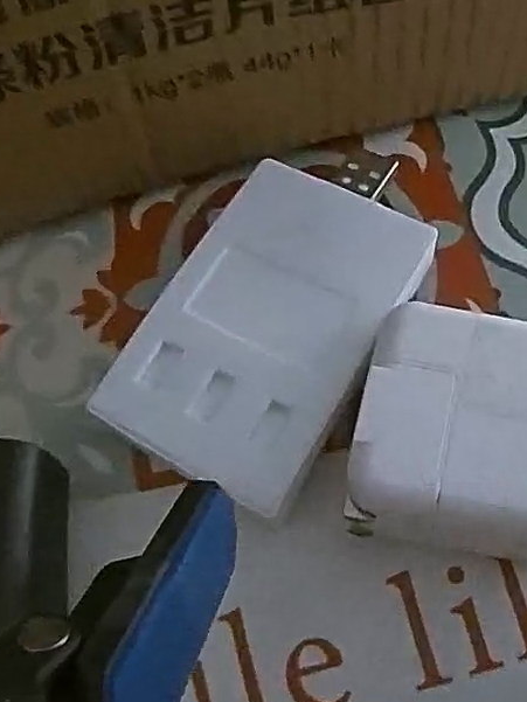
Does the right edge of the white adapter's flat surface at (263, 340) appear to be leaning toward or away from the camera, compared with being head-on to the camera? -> toward
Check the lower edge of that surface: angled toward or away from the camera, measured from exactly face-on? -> toward
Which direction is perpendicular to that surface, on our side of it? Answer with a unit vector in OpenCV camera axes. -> (-0.13, -0.40, -0.91)
